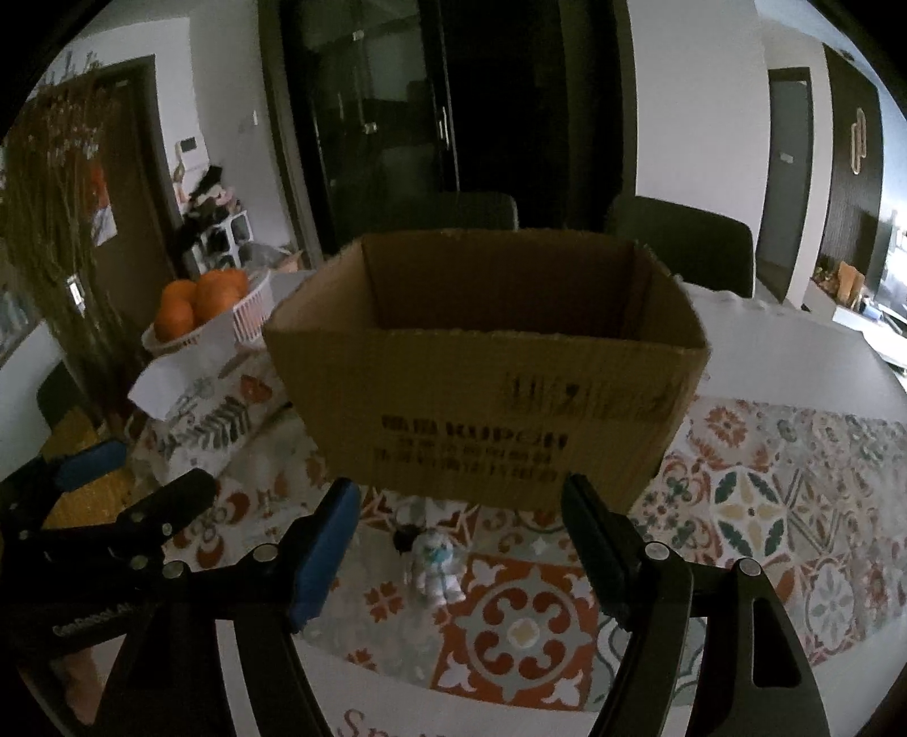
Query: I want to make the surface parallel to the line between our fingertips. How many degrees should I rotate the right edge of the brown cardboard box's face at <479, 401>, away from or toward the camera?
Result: Turn it away from the camera by 12 deg
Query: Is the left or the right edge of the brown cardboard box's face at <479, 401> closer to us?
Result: The right edge
